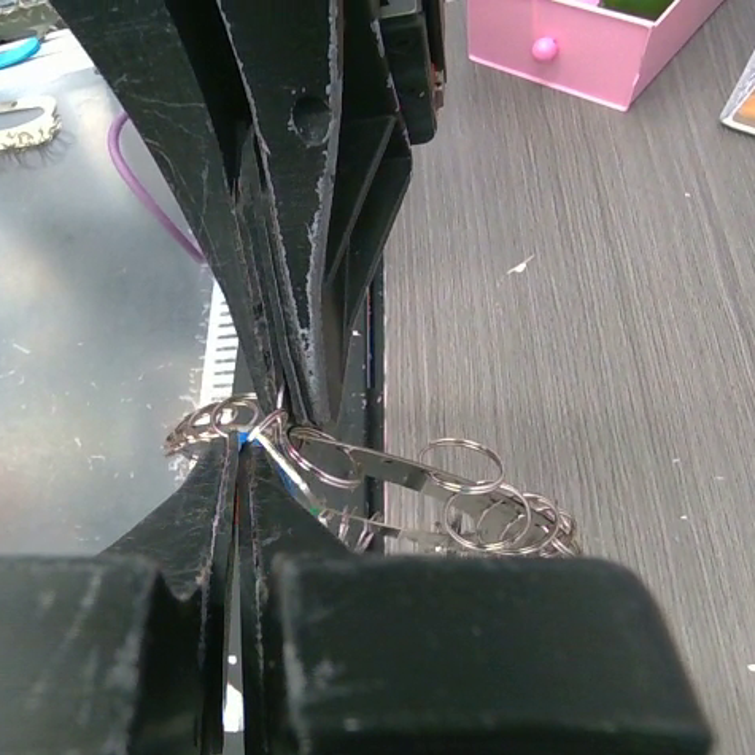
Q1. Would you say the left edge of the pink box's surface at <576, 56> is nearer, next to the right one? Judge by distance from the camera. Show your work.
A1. Normal (right, down, forward): x=-0.62, y=0.74, z=-0.25
Result: No.

